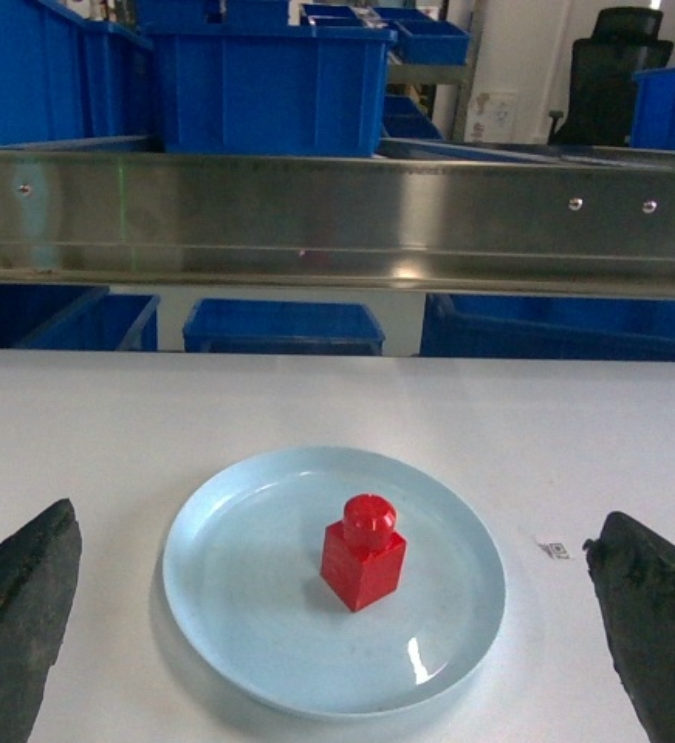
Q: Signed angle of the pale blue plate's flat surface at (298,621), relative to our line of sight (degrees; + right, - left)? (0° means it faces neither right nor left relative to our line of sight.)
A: 2
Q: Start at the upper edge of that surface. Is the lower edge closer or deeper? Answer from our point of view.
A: Closer
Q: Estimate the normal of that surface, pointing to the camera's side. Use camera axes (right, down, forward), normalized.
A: x=0.06, y=-0.85, z=-0.52
